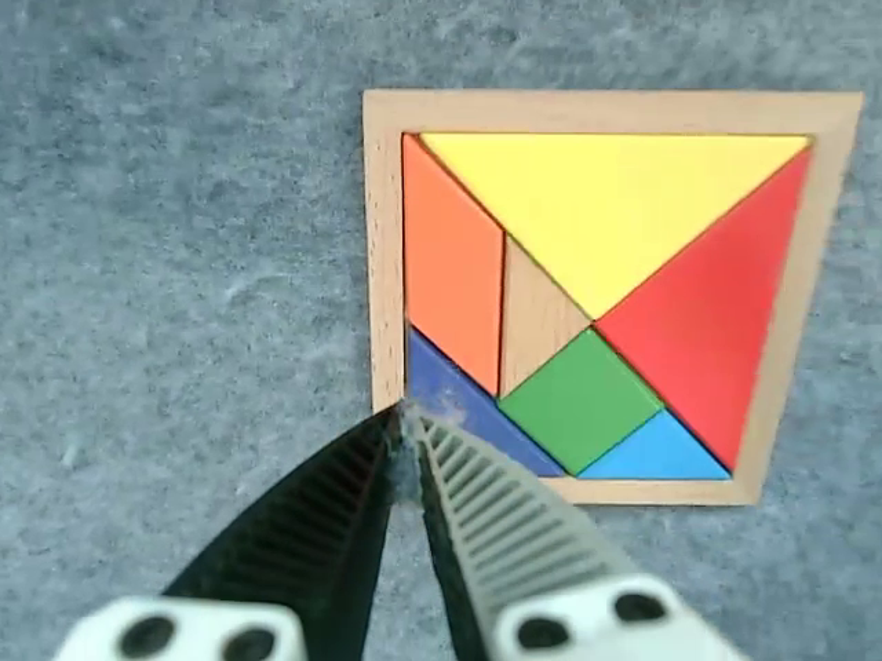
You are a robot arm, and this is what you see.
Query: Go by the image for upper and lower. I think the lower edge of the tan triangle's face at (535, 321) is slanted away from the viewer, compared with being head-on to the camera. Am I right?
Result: Yep.
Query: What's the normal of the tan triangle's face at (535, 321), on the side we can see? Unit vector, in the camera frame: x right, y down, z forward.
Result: x=0.01, y=0.36, z=-0.93
